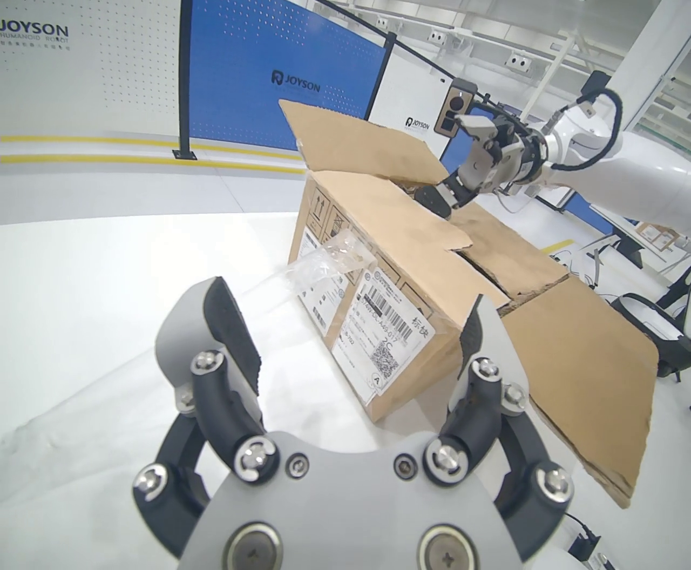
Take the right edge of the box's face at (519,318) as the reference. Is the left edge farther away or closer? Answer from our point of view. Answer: closer
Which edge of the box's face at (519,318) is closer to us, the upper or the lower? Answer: the lower edge
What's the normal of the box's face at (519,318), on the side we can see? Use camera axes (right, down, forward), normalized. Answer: (0.31, -0.70, -0.65)
